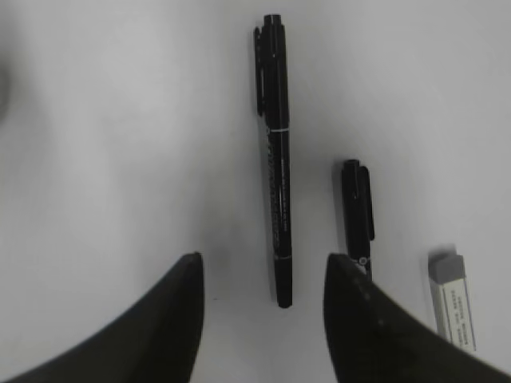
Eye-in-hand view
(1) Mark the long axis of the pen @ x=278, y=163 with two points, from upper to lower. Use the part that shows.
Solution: x=269, y=15 and x=286, y=307
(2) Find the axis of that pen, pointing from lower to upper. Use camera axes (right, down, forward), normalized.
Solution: x=-0.07, y=-0.96, z=-0.25
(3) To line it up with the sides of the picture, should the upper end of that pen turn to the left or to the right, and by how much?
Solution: Turn it right by 3°.
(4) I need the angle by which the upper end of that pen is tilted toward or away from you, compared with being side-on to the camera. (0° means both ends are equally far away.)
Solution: Toward by 12°.
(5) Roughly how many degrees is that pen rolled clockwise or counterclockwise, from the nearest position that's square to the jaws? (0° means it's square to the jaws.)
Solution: CCW by 5°.
